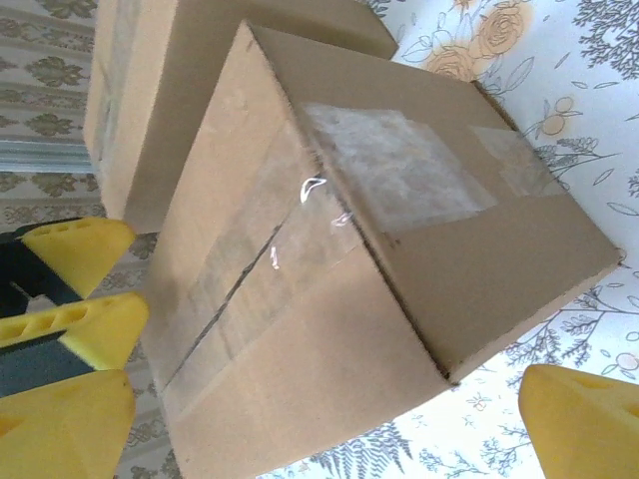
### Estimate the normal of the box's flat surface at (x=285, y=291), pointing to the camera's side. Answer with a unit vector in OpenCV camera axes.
x=-0.76, y=0.11, z=-0.64

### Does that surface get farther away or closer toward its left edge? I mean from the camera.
farther away

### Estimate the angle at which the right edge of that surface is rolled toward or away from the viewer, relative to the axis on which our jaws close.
50° toward the viewer

